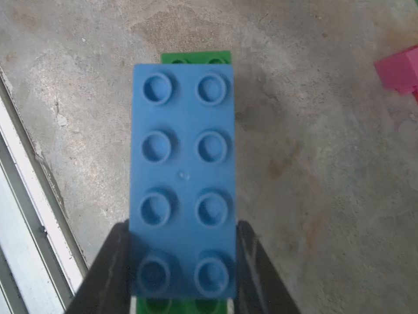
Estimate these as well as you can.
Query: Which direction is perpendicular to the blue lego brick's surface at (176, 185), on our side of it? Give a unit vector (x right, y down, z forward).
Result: [0.02, 0.11, -0.99]
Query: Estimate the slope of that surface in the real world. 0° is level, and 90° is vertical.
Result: 3 deg
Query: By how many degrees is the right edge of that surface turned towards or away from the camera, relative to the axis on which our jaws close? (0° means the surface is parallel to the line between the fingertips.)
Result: 4 deg towards the camera
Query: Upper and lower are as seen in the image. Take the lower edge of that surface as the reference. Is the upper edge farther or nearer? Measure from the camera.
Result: nearer
